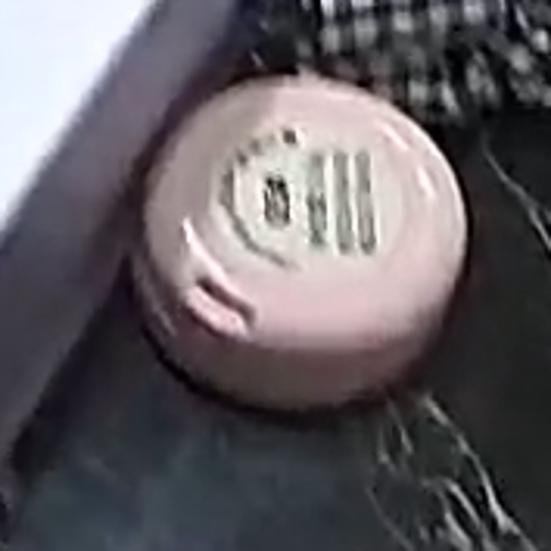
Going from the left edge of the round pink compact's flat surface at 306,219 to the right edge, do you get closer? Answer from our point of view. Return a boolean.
False
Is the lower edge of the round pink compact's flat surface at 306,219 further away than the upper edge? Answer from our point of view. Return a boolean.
False
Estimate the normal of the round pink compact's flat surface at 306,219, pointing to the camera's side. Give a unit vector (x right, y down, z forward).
[0.17, -0.48, -0.86]
